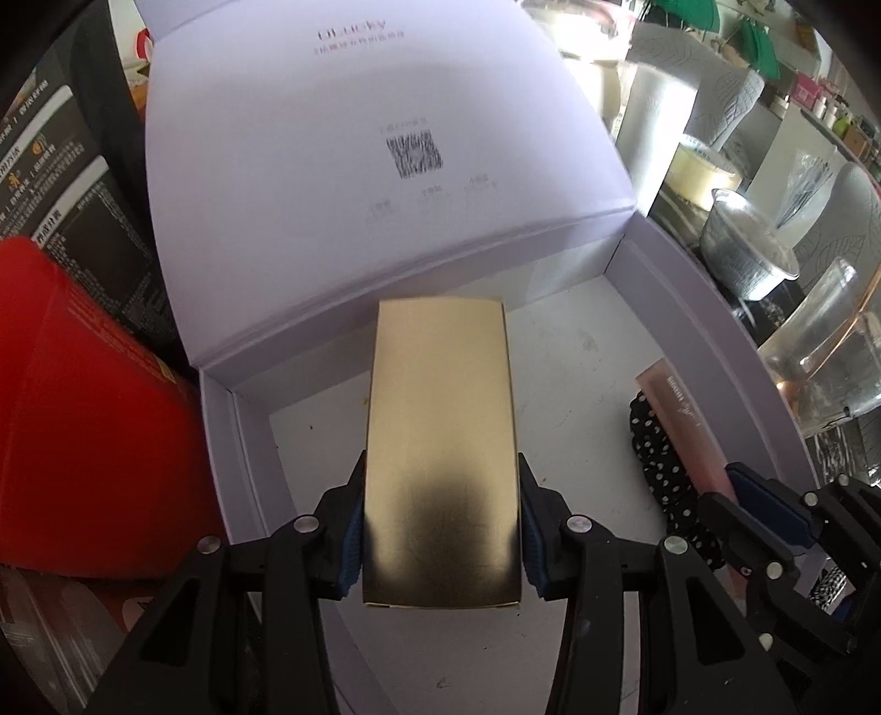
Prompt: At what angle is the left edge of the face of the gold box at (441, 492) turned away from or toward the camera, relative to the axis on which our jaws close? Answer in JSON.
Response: {"direction": "away", "degrees": 1}

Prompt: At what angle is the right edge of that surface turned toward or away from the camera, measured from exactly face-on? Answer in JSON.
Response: {"direction": "none", "degrees": 0}

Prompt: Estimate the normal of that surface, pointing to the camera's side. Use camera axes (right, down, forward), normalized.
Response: (0.00, -0.50, -0.87)

